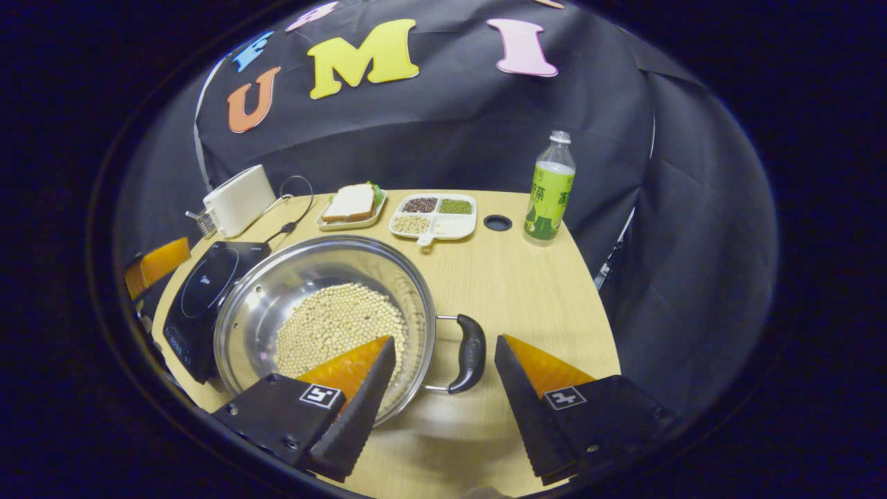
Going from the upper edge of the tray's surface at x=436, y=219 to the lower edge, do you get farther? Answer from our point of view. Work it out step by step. Normal (right, down, forward): x=-0.04, y=-0.73, z=-0.68
Result: No
